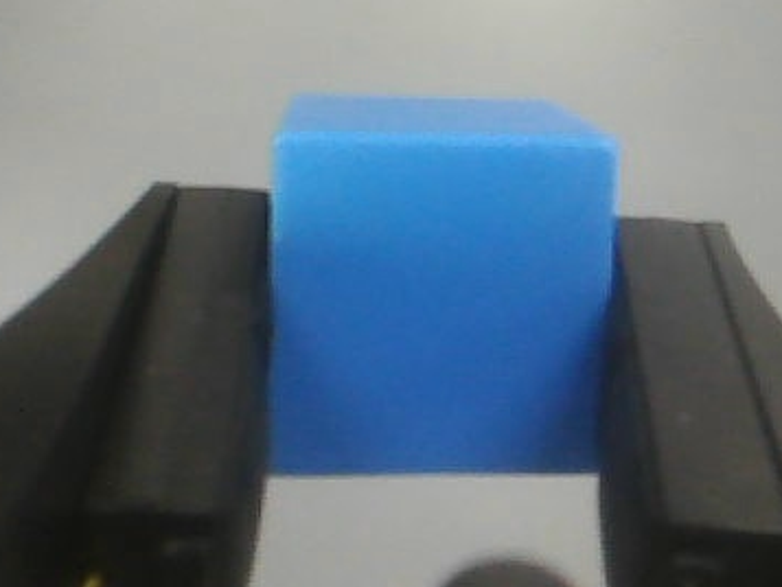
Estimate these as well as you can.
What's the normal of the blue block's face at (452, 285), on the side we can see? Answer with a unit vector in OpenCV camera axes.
(0.19, 0.54, -0.82)
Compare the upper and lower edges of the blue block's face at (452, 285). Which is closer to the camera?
upper
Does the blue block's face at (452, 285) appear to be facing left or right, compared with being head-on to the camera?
right
